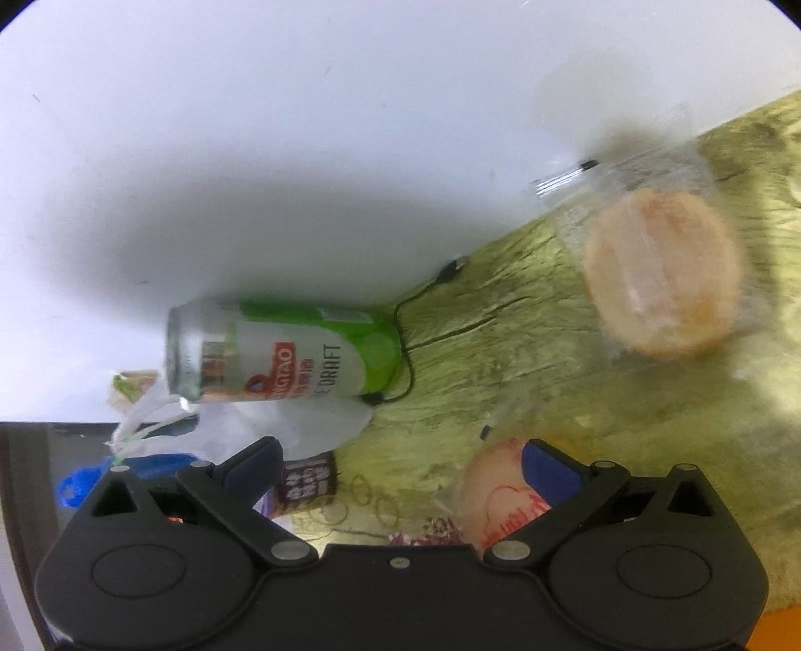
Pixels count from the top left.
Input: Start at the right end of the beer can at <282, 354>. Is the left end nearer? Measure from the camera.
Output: Yes
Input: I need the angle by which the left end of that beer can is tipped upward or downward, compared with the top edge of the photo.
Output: Upward by 1°
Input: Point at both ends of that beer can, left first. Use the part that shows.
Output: <165, 351> and <401, 356>
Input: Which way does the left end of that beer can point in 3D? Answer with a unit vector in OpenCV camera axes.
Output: x=-0.77, y=-0.07, z=-0.64
